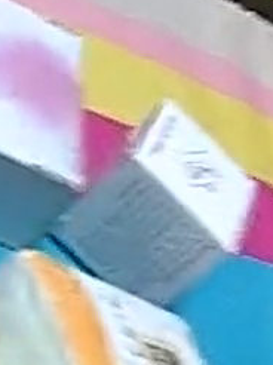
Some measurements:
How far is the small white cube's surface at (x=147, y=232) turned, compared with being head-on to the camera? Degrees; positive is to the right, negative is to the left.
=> -16
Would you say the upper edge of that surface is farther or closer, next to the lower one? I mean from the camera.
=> closer
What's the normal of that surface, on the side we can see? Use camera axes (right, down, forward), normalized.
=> (-0.23, 0.48, -0.85)
